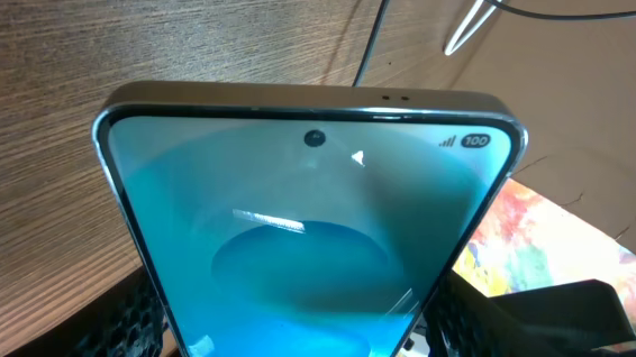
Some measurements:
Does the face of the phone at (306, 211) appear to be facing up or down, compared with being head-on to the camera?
Down.
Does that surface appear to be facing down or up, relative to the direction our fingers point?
Down.
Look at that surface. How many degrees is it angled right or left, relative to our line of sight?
Right by 5°.
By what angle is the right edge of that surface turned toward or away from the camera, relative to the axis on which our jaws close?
Away by 3°.
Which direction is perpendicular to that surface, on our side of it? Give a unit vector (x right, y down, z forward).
(0.09, 0.64, -0.77)
